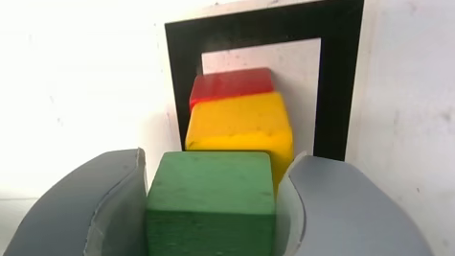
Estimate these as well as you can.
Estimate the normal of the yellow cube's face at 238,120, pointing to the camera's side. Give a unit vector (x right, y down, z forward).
(-0.09, -0.90, -0.43)
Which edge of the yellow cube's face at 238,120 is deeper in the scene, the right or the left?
Left
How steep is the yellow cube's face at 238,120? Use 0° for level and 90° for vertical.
89 degrees
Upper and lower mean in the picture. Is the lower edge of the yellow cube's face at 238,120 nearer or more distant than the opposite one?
Nearer
